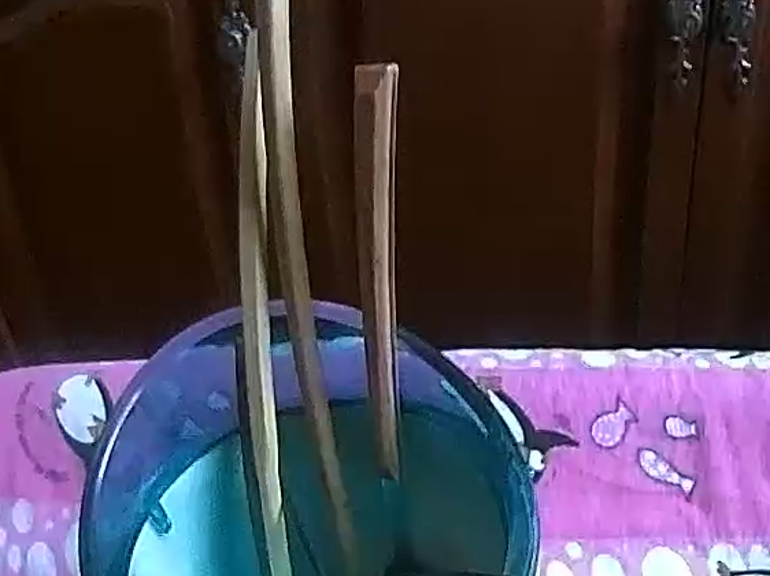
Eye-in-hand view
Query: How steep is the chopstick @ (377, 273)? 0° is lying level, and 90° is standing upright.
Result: 69°
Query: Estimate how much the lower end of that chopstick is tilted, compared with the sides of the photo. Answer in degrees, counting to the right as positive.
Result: 2
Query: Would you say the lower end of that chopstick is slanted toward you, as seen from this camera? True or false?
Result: False
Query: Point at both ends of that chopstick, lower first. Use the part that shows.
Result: (391, 482) and (379, 63)
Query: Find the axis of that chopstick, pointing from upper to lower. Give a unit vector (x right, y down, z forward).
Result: (0.05, 0.97, 0.25)
